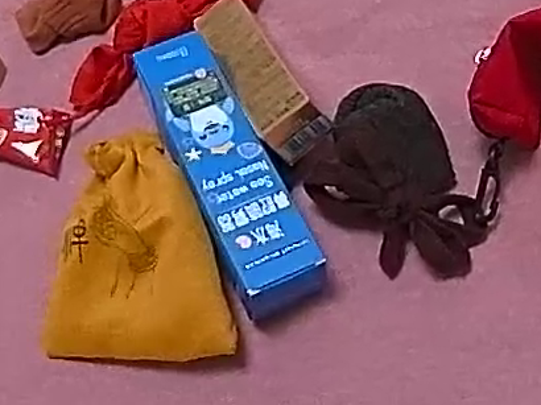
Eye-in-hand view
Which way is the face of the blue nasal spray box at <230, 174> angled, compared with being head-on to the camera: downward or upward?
Upward

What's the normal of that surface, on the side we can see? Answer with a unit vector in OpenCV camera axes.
(-0.04, -0.43, -0.90)

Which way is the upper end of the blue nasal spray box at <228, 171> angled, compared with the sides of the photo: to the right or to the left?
To the left

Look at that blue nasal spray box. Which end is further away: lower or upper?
The upper end

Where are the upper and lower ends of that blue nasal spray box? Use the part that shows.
<163, 39> and <295, 302>

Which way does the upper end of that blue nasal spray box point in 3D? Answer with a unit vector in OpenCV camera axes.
(-0.42, -0.81, 0.41)

